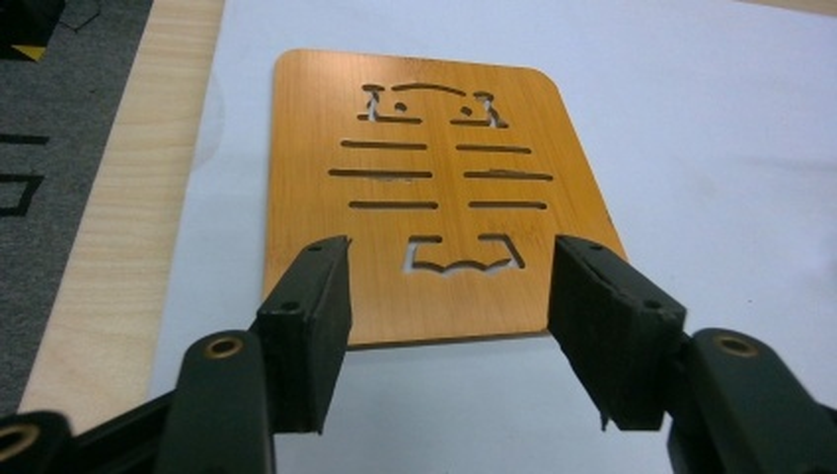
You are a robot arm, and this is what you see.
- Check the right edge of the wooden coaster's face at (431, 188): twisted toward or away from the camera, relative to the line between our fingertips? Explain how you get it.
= Normal (right, down, forward): [0.19, -0.51, -0.84]
Line between the fingertips: [1.00, 0.00, 0.00]
Result: away from the camera
